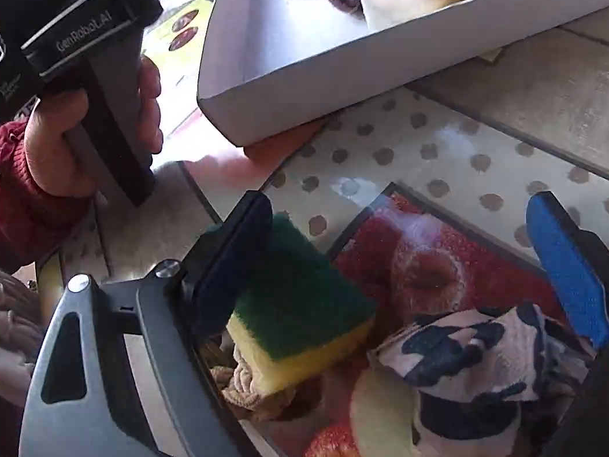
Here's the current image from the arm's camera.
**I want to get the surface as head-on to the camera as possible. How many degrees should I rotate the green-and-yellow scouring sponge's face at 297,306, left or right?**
turn it 7 degrees right

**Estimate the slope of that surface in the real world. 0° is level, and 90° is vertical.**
21 degrees

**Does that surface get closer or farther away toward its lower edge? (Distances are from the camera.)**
closer

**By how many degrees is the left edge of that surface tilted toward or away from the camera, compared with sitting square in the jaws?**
6 degrees toward the camera

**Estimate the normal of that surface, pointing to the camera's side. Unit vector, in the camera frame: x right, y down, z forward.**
x=-0.09, y=-0.49, z=-0.87

